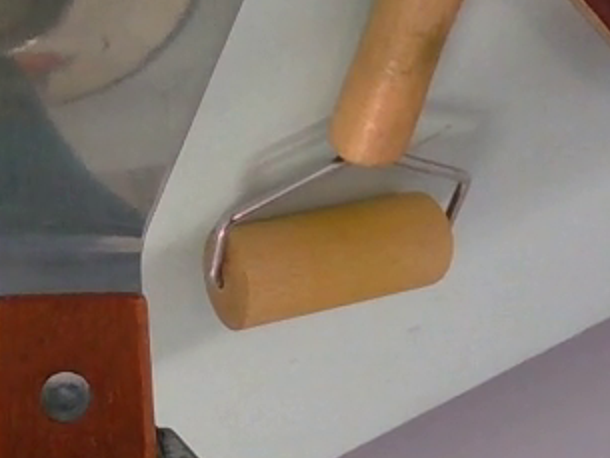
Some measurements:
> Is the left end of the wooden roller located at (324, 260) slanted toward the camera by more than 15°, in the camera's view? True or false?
True
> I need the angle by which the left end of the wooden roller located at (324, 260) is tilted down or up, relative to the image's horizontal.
Down by 13°
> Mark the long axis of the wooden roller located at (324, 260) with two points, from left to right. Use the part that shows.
(207, 287) and (451, 231)
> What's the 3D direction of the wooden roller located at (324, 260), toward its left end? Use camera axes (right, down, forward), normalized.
[-0.85, 0.18, -0.50]
